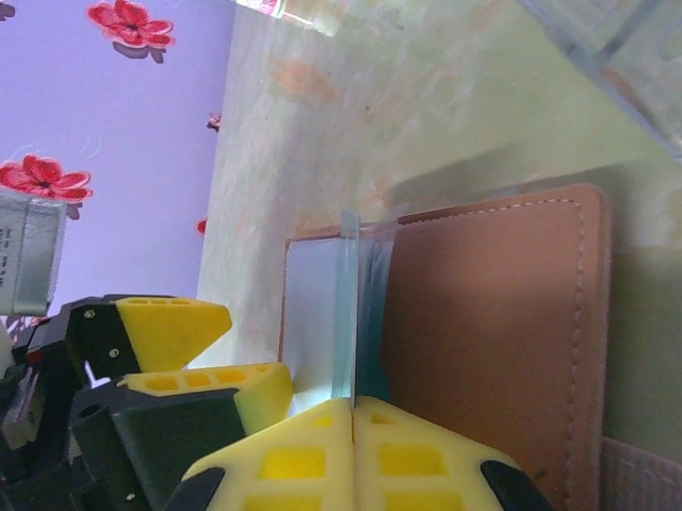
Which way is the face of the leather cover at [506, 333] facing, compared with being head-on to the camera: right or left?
Left.
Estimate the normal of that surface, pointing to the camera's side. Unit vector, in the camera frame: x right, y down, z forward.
x=-0.88, y=-0.12, z=-0.47
